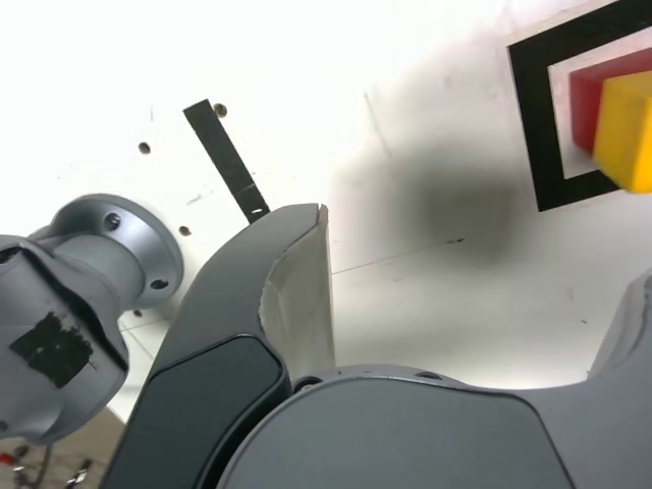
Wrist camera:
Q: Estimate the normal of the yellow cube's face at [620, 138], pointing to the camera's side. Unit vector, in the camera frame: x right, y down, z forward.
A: (-0.95, 0.09, 0.30)
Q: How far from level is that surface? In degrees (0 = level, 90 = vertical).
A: 85°
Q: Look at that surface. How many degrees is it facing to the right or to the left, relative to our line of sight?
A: left by 70°
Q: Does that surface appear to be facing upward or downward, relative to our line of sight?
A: down
